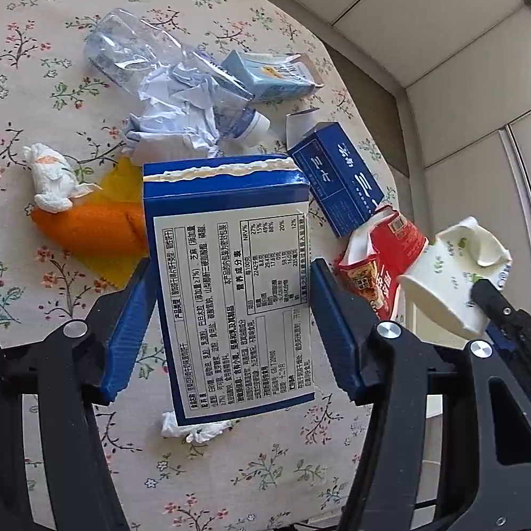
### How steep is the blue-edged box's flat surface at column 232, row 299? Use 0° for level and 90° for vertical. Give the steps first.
Normal (right, down, forward): (0.38, 0.23, -0.90)
Up: (0.56, -0.16, -0.81)
Result: 25°

